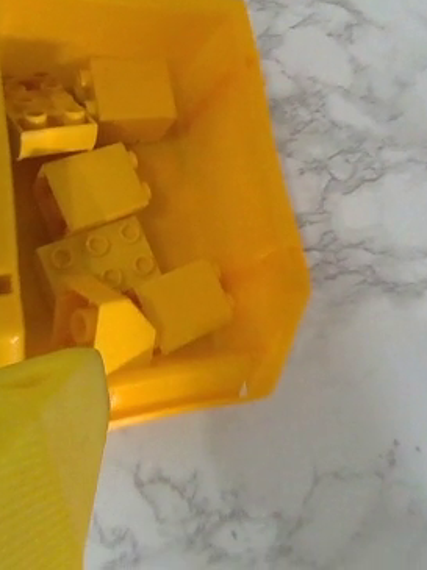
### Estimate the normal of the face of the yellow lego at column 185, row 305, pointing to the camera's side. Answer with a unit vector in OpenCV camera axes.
x=0.39, y=-0.21, z=-0.89

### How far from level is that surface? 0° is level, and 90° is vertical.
2°

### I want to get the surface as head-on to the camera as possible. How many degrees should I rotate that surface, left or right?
turn it left by 21°

